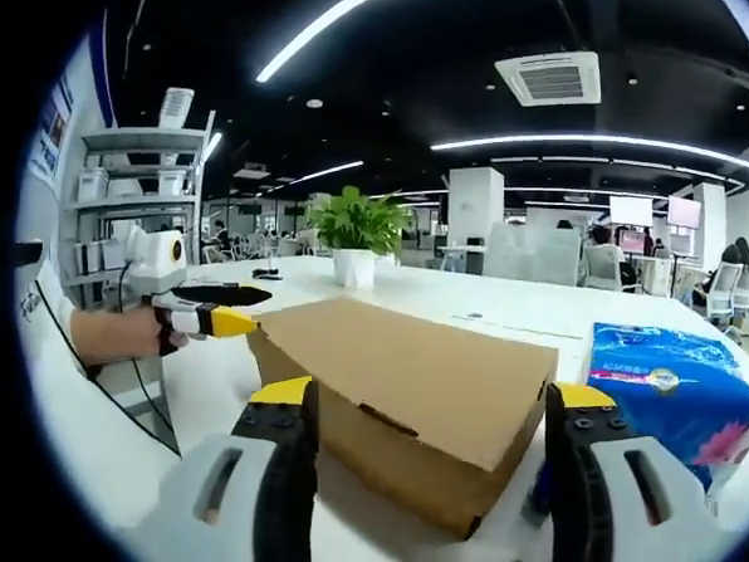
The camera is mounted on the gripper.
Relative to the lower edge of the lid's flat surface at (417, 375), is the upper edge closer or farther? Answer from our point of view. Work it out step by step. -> Normal (right, down, forward): [-0.01, -0.98, -0.22]
Result: Farther.
